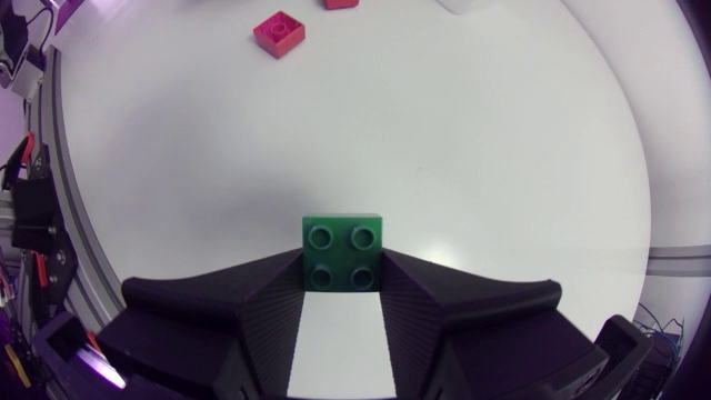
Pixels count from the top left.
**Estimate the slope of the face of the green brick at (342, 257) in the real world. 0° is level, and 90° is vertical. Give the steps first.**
Normal (right, down, forward): (0.02, -0.03, -1.00)
Up: (0.13, -0.08, -0.99)
Result: 7 degrees.

